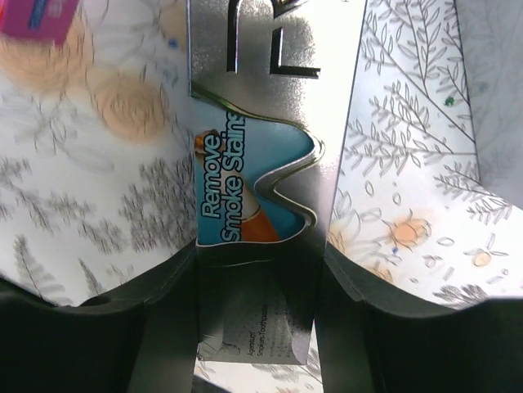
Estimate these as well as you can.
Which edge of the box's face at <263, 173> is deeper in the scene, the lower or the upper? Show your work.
Normal (right, down, forward): (0.00, 0.34, -0.94)
Result: Lower.

